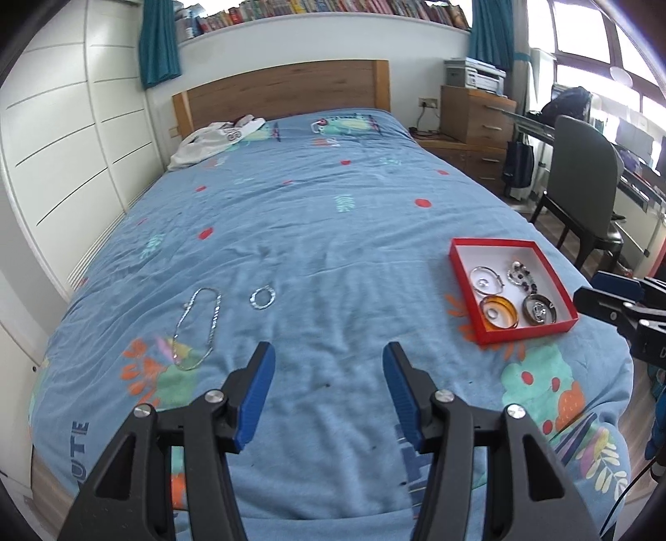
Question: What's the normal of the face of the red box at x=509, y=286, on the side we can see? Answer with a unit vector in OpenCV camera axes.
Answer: x=-0.12, y=-0.73, z=-0.67

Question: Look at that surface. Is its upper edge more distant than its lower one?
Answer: yep

